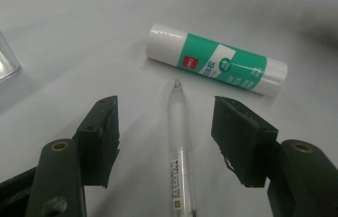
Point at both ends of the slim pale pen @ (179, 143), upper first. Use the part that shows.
(174, 79) and (184, 216)
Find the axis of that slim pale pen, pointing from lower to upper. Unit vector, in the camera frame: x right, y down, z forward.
[-0.03, -0.82, 0.58]
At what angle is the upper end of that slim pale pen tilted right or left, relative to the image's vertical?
left by 4°
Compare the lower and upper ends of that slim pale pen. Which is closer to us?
the lower end
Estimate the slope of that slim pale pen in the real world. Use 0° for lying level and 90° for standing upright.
2°
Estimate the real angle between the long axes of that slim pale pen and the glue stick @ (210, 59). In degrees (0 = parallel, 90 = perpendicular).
73°
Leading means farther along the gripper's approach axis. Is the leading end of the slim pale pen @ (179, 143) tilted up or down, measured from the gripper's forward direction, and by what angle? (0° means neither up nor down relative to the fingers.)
up by 37°
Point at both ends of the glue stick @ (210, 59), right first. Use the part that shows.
(282, 83) and (148, 38)
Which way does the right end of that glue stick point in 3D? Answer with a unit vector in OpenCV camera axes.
[0.94, 0.34, 0.03]
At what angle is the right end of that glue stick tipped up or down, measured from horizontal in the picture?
down by 18°
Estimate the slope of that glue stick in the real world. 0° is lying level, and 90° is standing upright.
2°
